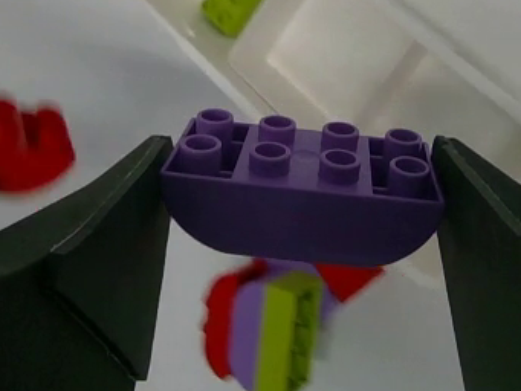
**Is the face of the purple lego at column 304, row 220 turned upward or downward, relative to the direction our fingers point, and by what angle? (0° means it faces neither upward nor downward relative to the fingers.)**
upward by 27°

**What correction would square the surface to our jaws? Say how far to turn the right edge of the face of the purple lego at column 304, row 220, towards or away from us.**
turn it away from us by 3°

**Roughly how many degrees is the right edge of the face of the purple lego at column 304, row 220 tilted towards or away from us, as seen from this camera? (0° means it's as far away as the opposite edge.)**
towards us by 4°

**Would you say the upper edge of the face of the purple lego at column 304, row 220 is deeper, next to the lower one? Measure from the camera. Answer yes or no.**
no

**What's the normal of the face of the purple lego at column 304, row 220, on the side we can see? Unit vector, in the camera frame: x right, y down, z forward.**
(-0.12, 0.57, -0.81)

